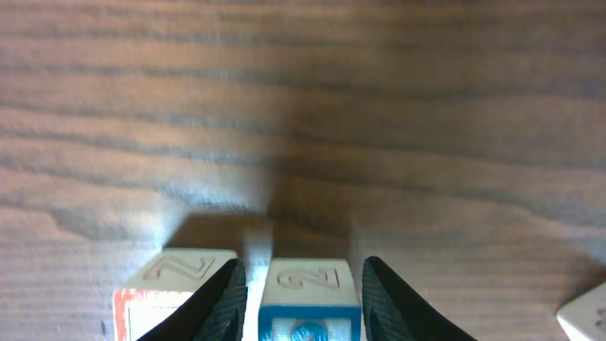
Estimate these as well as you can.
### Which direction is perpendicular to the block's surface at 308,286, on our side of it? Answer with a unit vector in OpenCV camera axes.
(0.02, -0.99, -0.13)

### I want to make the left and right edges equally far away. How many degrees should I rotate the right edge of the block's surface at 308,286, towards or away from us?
Turn it 4° towards us.

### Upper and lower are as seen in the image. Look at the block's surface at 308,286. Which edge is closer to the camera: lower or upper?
The lower edge.

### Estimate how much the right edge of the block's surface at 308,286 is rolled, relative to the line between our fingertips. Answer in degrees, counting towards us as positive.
-1

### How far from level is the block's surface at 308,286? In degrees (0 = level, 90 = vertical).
90°.

